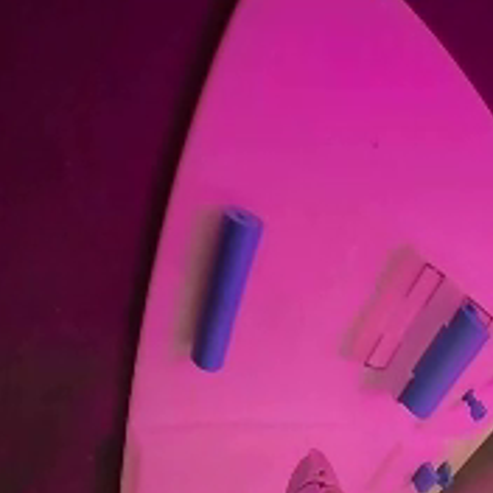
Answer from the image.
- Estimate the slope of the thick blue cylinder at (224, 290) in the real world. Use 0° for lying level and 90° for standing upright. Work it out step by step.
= Ends: upper (247, 211); lower (204, 368)
Axis, lower to upper (right, down, forward): [0.32, -0.89, -0.33]
Up: [0.37, 0.43, -0.83]
Result: 0°
